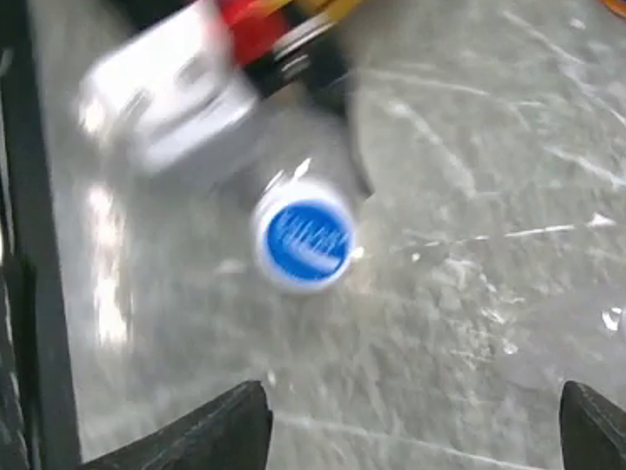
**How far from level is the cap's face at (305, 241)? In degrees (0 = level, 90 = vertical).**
21°

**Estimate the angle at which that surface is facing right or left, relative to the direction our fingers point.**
Right by 19°

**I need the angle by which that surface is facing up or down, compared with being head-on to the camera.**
Down by 7°

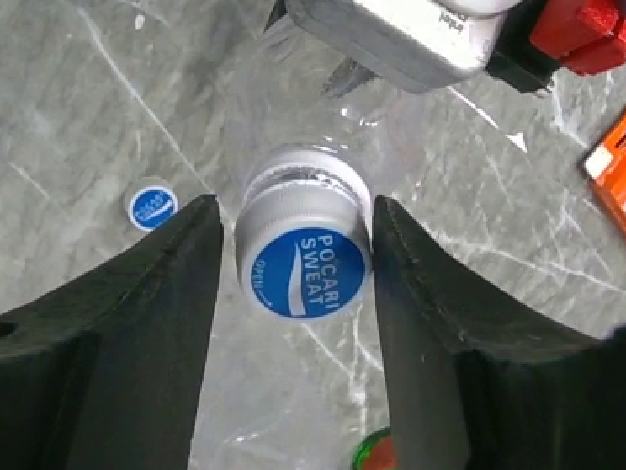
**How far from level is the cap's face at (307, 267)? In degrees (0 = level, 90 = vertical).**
20°

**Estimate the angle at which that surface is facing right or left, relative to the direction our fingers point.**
Right by 4°

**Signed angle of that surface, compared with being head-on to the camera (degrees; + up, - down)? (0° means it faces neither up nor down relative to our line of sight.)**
-34

